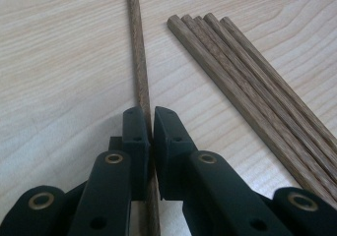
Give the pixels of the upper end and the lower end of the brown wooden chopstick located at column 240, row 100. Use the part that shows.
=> column 169, row 18 and column 331, row 206
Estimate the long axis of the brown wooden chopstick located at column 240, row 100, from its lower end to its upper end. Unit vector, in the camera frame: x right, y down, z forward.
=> x=-0.57, y=-0.81, z=0.14
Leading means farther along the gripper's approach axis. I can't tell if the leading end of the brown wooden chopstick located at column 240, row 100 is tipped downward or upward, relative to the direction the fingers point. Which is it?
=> Up.
